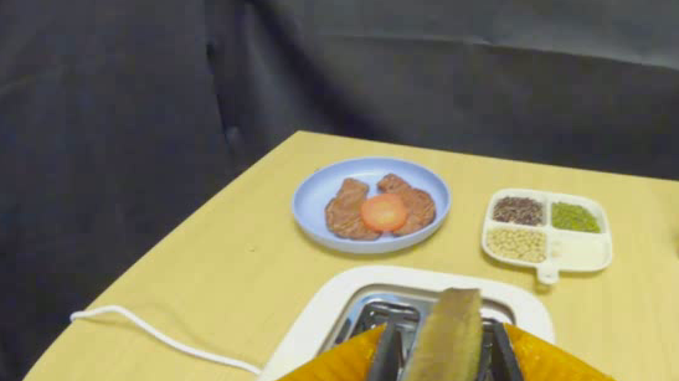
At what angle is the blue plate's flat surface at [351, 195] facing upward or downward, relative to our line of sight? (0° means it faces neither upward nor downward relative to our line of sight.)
50° upward
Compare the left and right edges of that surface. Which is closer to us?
The right edge
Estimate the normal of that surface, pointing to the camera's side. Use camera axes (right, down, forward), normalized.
x=-0.15, y=-0.77, z=-0.62
